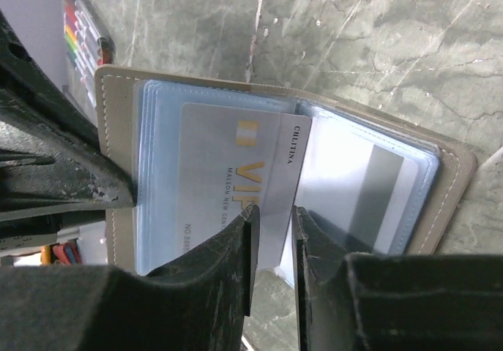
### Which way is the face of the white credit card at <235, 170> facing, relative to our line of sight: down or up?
down

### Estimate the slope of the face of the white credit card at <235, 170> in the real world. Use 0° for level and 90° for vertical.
64°

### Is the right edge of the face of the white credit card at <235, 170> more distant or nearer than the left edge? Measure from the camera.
more distant

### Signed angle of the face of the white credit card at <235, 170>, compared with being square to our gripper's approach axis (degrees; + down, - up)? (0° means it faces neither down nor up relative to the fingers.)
-20

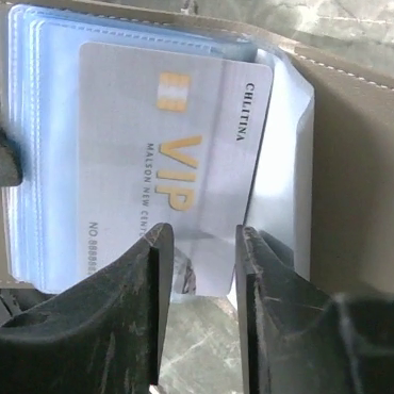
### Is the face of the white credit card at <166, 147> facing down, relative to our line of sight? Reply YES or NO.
YES

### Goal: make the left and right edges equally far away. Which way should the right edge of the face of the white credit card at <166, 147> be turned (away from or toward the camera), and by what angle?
turn it 6° away from the camera

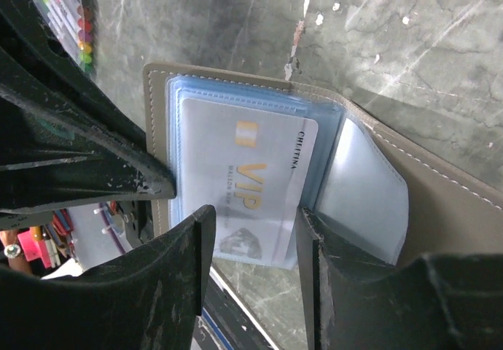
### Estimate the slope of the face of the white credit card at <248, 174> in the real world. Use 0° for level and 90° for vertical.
39°

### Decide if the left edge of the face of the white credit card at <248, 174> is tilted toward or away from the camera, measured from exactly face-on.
away

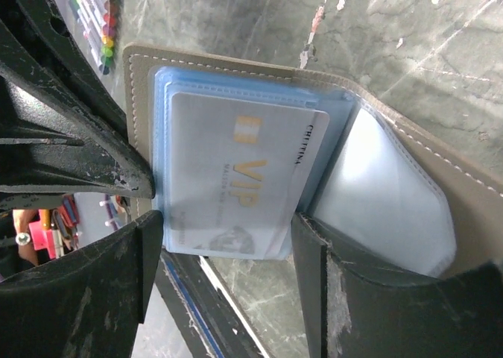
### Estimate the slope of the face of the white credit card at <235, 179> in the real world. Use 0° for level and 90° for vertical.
55°

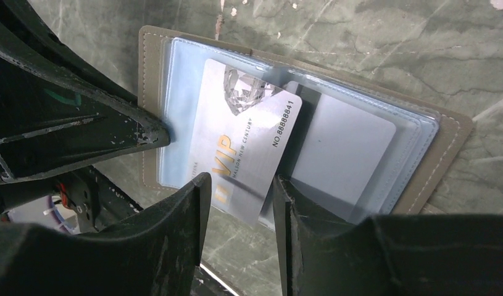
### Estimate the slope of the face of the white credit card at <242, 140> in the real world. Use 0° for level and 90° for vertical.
8°

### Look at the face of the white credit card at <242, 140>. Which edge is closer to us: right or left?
right

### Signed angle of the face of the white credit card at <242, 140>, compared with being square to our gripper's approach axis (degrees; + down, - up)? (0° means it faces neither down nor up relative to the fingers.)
-29

